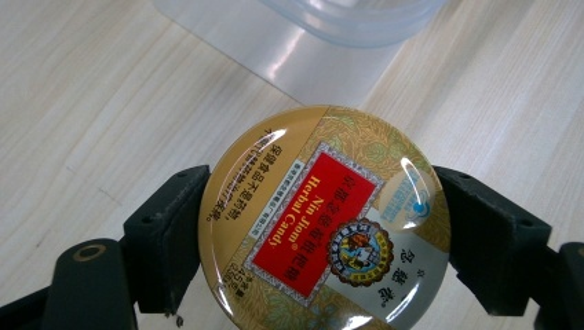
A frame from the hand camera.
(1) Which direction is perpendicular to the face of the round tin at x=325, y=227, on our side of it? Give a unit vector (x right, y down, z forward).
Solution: [0.00, -0.12, -0.99]
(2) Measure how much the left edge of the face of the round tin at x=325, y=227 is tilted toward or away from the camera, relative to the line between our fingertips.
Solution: 0 deg.
